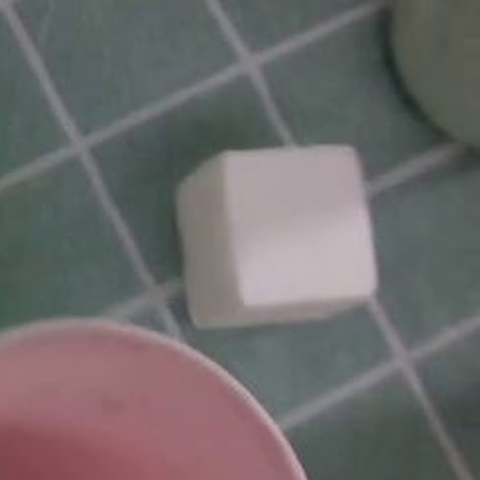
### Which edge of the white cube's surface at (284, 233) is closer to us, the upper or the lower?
lower

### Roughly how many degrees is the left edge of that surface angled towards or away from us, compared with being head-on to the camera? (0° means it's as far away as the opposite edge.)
towards by 28°

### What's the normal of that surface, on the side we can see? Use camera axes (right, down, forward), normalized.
[0.42, -0.32, -0.85]

